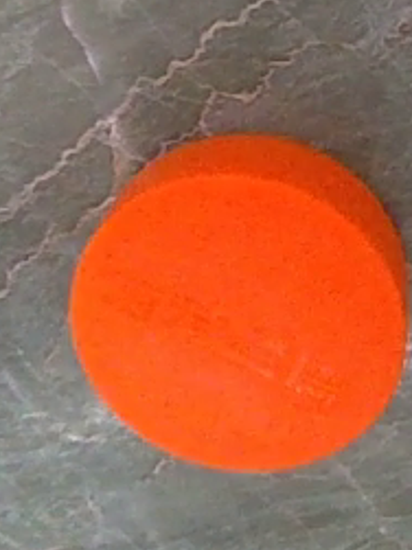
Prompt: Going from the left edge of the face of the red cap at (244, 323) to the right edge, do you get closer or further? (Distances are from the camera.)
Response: Closer.

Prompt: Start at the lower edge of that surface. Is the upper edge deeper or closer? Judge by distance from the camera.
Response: Closer.

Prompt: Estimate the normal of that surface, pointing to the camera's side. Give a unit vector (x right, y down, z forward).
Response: x=-0.21, y=0.44, z=-0.87

